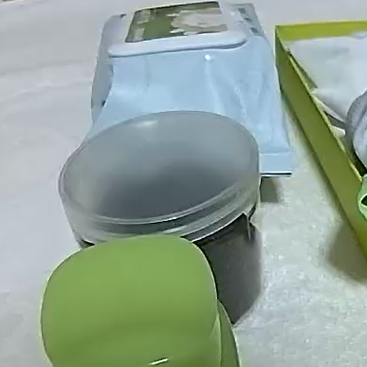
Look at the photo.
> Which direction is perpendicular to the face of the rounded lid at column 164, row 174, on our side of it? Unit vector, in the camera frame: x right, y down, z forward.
[-0.12, -0.76, -0.64]
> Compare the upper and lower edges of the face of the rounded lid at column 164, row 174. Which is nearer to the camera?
the lower edge
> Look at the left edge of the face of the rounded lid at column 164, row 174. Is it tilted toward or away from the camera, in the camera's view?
away from the camera
